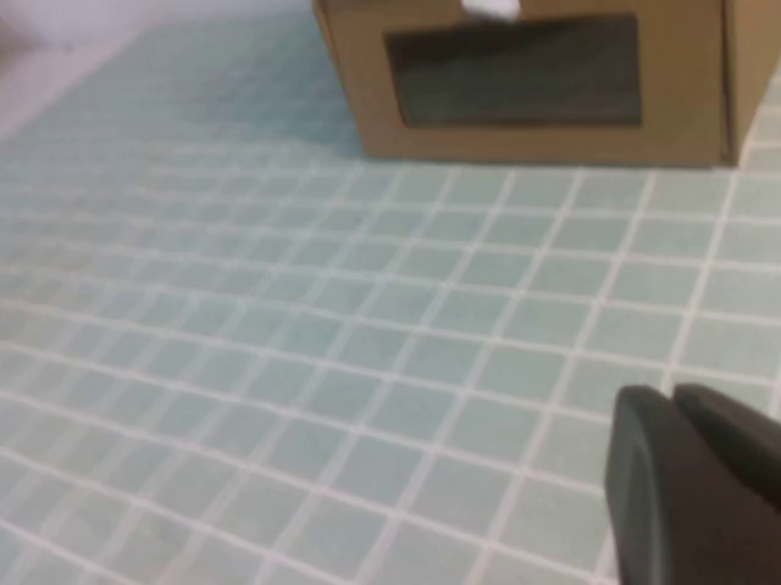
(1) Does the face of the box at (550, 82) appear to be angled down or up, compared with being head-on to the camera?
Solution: Down.
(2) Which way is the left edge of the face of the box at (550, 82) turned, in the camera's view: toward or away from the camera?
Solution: Away from the camera.
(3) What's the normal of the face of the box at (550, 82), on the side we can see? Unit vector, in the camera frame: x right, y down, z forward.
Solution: x=-0.45, y=0.72, z=-0.53
